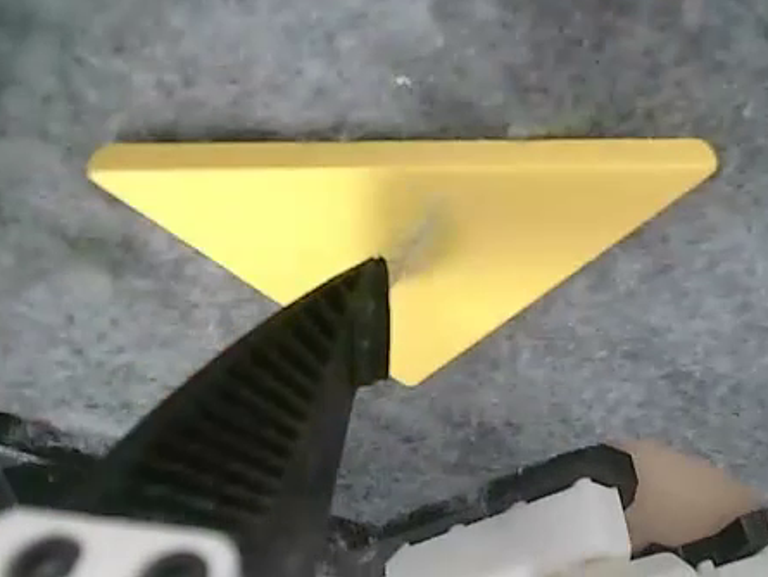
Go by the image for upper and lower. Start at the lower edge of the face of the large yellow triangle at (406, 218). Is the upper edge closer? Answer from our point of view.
yes

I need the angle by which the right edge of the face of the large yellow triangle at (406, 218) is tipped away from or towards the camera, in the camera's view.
towards by 2°

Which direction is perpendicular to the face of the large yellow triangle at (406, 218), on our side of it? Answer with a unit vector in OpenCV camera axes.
[-0.05, 0.71, -0.70]

